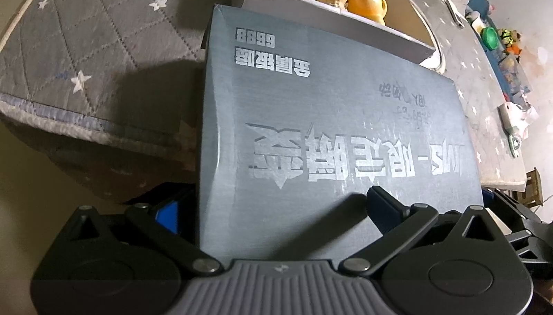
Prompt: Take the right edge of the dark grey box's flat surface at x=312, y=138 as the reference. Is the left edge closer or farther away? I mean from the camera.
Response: Closer

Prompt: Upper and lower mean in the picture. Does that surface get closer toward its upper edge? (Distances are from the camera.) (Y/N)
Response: N

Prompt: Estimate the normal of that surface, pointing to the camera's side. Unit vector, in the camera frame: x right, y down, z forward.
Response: (0.37, -0.20, -0.91)

